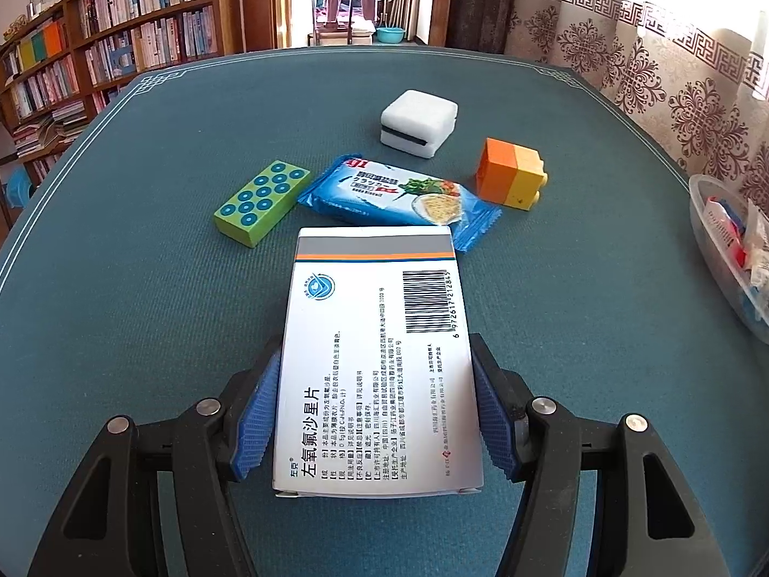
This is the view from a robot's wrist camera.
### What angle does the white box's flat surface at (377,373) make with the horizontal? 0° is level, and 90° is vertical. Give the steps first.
Normal (right, down, forward): (0.03, -0.51, -0.86)
Up: (0.07, -0.55, -0.83)
Result: 4°.

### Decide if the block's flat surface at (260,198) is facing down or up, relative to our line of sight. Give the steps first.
Normal (right, down, forward): (0.08, -0.56, -0.83)
Result: Up.

